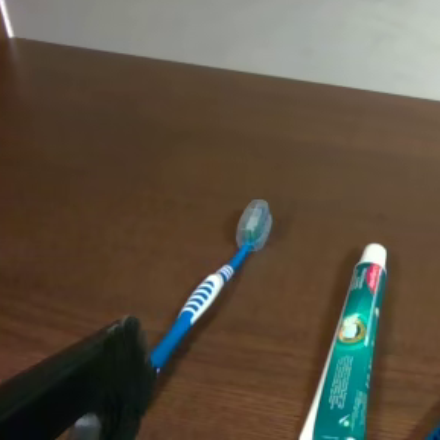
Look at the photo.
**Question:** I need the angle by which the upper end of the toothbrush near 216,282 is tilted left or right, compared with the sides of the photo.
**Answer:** Right by 38 degrees

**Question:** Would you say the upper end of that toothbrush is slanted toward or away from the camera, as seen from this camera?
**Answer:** Away

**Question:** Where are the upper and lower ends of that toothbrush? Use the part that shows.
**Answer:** 274,207 and 150,366

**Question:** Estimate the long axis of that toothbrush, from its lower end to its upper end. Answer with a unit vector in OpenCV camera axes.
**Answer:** (0.48, -0.55, 0.68)

